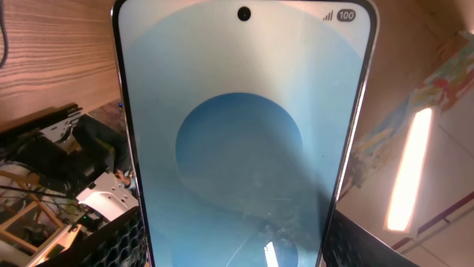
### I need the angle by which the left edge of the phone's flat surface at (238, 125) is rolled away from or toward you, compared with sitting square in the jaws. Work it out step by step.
Normal (right, down, forward): (-0.01, 0.38, -0.92)
Line between the fingertips: (1.00, 0.01, 0.00)
Result: 0°

